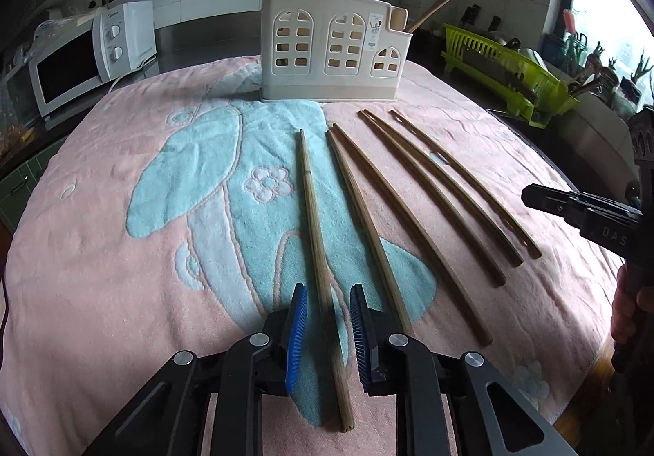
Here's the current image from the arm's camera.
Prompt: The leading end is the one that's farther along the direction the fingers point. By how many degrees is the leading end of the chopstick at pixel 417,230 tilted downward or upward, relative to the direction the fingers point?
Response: 39° up

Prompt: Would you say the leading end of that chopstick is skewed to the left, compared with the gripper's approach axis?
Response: Yep

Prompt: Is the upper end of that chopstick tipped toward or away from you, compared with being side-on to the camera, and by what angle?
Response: 29° away

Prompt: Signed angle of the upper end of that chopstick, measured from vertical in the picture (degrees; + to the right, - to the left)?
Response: -35

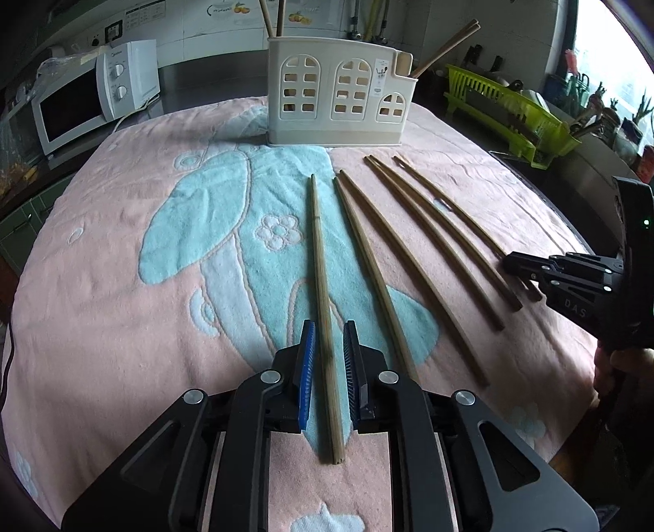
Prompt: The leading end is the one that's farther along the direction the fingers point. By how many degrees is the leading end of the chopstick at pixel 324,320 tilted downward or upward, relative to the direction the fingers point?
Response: 37° up

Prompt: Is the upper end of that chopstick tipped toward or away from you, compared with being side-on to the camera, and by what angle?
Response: 36° away

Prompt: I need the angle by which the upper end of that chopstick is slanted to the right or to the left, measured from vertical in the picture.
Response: 5° left

